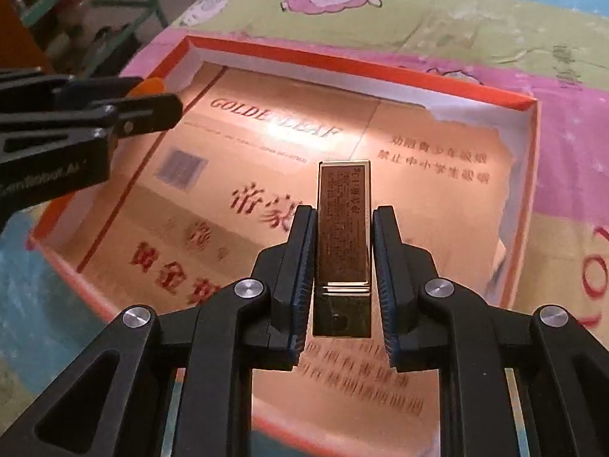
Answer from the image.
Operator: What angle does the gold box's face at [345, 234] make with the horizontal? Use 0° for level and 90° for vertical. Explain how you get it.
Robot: Normal (right, down, forward): [-0.29, -0.41, -0.87]
Up: [-0.19, -0.41, -0.89]
Result: 6 degrees
